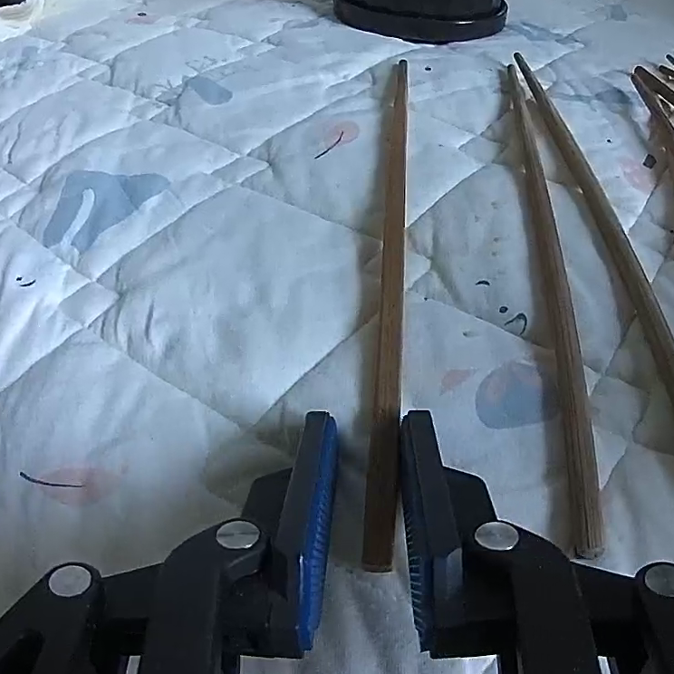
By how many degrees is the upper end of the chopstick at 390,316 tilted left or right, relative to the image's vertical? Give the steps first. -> Ends: upper 398,59; lower 378,573
Result: right by 2 deg
